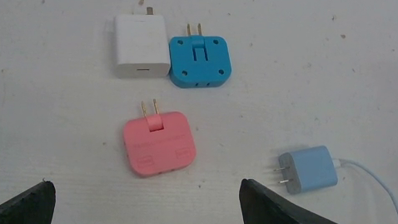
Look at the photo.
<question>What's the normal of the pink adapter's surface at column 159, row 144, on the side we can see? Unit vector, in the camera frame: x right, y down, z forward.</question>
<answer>[0.26, -0.35, -0.90]</answer>
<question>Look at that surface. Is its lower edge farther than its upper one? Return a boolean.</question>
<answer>False</answer>
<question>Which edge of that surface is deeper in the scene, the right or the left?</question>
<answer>Right.</answer>
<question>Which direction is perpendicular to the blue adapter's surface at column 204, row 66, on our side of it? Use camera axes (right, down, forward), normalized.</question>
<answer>[0.27, -0.34, -0.90]</answer>
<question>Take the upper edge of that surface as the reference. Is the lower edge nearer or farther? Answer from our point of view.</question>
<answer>Nearer.</answer>
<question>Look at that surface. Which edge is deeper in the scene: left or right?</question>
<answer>Right.</answer>
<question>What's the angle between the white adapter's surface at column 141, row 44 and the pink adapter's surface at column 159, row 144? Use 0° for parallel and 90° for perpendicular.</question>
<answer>1 degree.</answer>
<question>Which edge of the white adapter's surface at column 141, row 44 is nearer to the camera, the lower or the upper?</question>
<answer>Lower.</answer>
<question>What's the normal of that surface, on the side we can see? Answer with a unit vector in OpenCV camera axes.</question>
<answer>[0.27, -0.34, -0.90]</answer>
